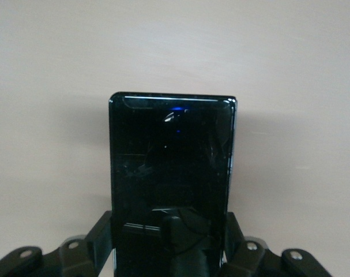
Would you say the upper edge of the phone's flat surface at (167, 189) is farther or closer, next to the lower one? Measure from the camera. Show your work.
Normal (right, down, forward): x=-0.05, y=0.20, z=-0.98
Result: closer

